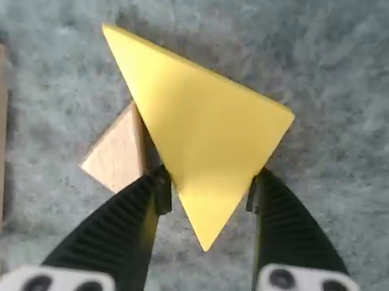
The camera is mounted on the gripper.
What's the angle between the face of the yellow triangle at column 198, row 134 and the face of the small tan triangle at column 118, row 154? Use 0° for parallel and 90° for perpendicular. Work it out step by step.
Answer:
Normal (right, down, forward): x=-0.07, y=0.45, z=-0.89
Other normal: x=-0.07, y=0.44, z=-0.90
Result: 1°.
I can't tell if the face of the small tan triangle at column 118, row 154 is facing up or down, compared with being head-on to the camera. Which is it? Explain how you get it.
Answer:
Normal (right, down, forward): x=-0.07, y=0.44, z=-0.90
Result: Down.
